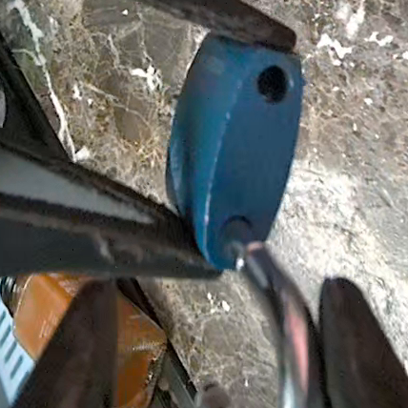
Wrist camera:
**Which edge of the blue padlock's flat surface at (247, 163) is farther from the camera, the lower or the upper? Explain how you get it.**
Normal (right, down, forward): [0.31, 0.29, -0.90]
Result: The lower edge

